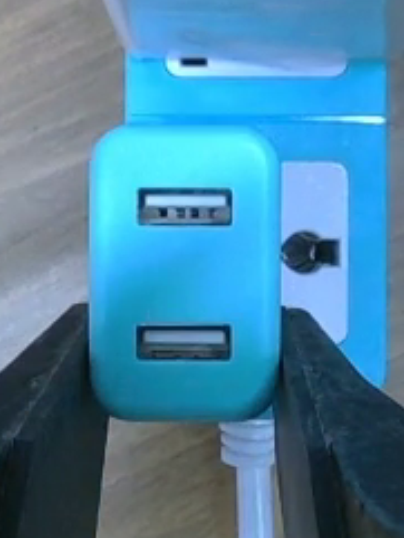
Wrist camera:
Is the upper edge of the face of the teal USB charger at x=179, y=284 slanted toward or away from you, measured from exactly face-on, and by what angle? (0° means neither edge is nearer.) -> toward me by 3°
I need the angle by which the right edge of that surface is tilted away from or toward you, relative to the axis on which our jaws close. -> away from me by 3°
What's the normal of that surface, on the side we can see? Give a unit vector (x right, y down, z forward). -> [0.01, 0.04, -1.00]
